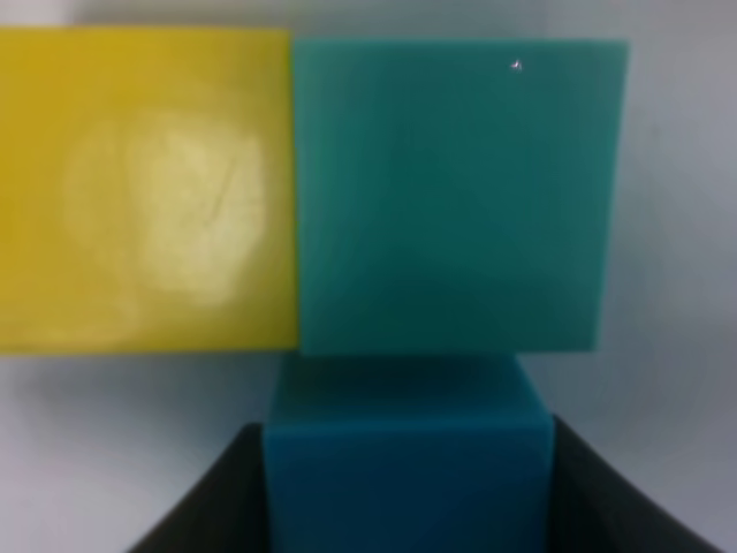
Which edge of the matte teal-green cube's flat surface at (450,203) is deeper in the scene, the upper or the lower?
The lower edge.
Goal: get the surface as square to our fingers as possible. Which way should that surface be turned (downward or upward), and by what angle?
Turn it 8 deg downward.
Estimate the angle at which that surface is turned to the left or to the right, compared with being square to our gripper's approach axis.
1 deg to the right.
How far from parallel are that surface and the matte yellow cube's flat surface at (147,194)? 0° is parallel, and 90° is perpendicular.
2 deg.
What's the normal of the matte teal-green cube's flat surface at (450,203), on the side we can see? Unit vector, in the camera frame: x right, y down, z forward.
[0.04, 0.26, -0.97]
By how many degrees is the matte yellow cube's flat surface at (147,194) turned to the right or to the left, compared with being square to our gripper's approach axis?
2 deg to the right.
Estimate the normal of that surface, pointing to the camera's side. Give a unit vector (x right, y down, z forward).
[0.06, 0.24, -0.97]
